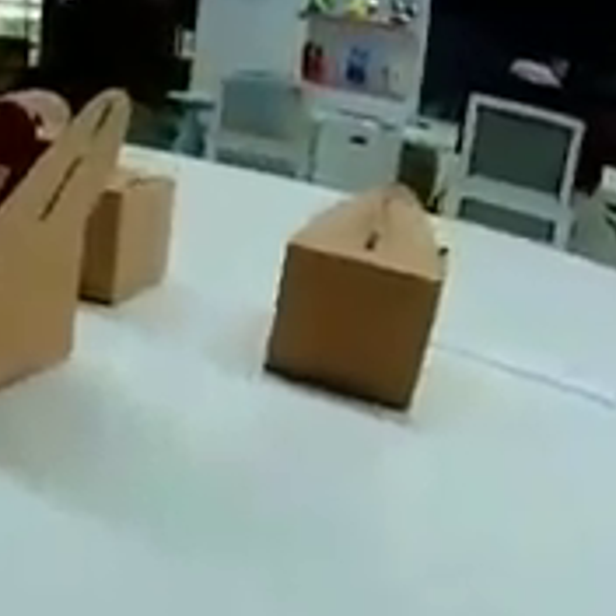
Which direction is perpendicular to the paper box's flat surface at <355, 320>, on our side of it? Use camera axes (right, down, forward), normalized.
[-0.28, 0.26, -0.92]

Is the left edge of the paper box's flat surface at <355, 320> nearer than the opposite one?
No.

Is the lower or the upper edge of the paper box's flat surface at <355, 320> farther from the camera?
The lower edge.

